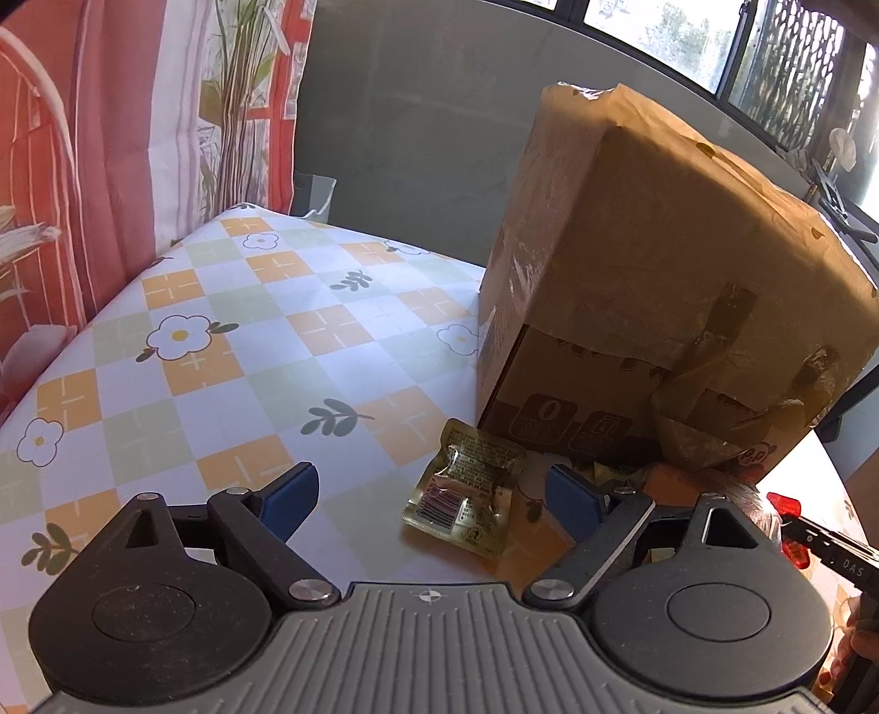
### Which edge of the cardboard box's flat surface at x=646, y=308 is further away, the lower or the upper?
Lower

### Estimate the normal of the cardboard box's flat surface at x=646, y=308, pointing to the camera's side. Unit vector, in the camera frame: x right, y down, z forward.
(-0.13, 0.61, -0.78)

